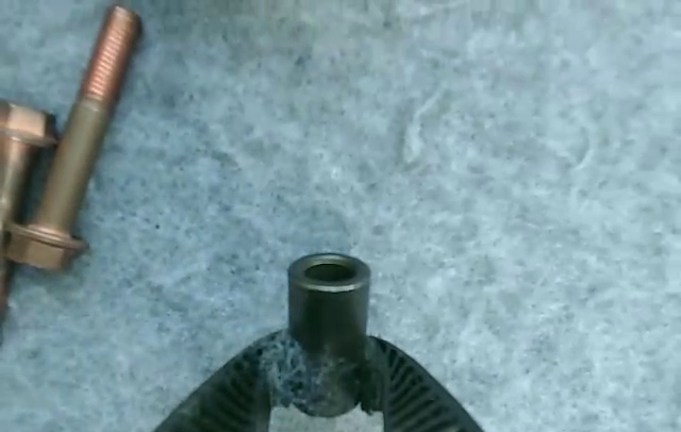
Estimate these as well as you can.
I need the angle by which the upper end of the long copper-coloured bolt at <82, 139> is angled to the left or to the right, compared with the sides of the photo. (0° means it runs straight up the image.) right by 19°
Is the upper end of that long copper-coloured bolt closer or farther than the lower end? farther
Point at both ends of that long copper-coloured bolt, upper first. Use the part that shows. <128, 9> and <37, 267>
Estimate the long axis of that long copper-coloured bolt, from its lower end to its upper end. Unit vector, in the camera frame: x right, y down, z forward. [0.27, -0.95, 0.18]
